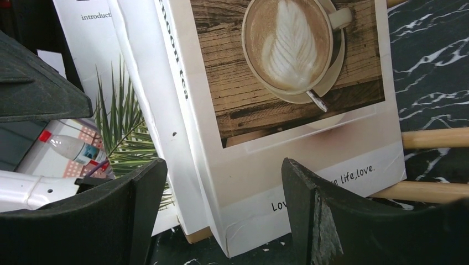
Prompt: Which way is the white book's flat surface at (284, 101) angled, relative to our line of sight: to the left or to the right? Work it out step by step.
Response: Normal (right, down, forward): (0.25, 0.06, -0.97)
Result: Right.

